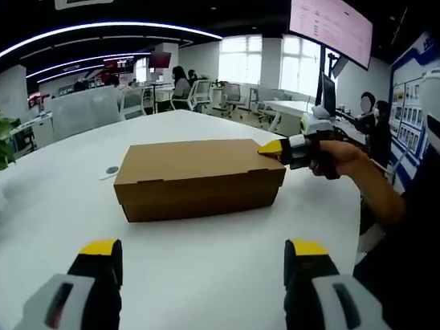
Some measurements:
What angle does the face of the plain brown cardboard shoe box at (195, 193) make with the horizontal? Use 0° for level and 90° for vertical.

90 degrees

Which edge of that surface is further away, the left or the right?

Right

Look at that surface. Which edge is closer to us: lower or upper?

Upper

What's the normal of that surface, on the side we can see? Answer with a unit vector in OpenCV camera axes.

x=0.28, y=0.49, z=-0.83

